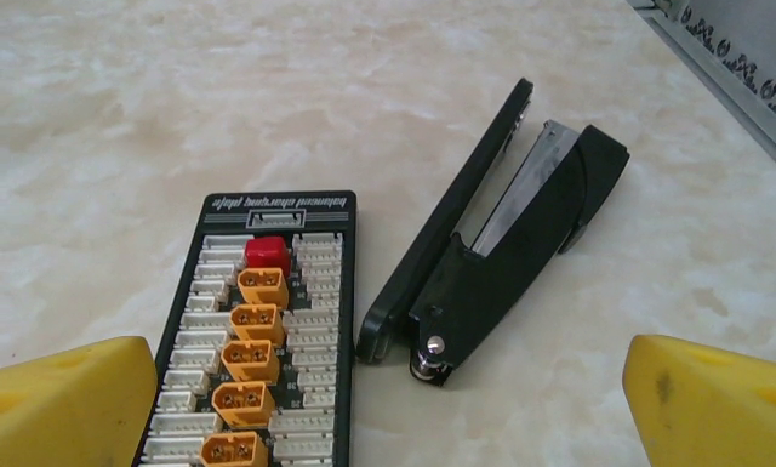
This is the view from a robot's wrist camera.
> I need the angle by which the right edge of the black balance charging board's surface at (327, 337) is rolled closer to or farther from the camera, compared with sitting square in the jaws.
Closer by 1 degree.
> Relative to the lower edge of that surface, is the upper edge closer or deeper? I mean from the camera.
Deeper.
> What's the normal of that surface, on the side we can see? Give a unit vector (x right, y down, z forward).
x=-0.01, y=-0.60, z=-0.80
